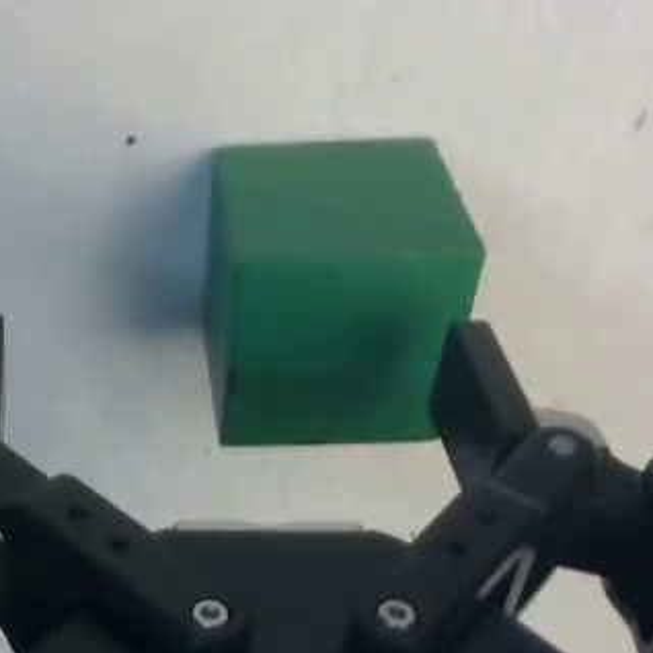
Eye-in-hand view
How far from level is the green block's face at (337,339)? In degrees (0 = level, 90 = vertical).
1 deg
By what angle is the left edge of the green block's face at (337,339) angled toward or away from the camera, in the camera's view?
10 deg toward
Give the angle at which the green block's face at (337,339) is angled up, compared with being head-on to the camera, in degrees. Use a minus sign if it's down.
-34
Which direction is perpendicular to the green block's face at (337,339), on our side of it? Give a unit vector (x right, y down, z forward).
x=0.14, y=0.55, z=-0.83
